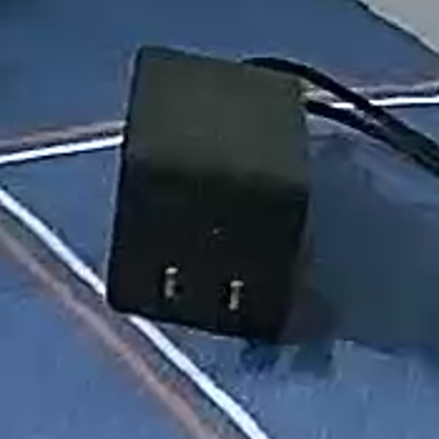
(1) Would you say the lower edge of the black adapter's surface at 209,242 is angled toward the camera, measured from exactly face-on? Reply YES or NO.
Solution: NO
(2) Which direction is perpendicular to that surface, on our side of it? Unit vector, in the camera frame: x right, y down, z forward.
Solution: [0.02, 0.42, -0.91]
